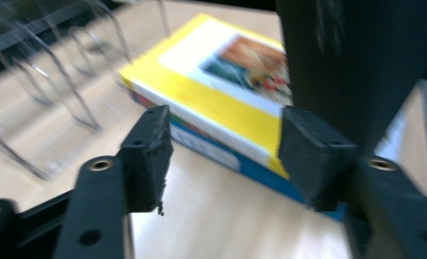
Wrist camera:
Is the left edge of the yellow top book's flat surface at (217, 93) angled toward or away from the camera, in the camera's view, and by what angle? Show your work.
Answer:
Normal (right, down, forward): x=-0.04, y=-0.61, z=-0.79
Result: 3 deg away
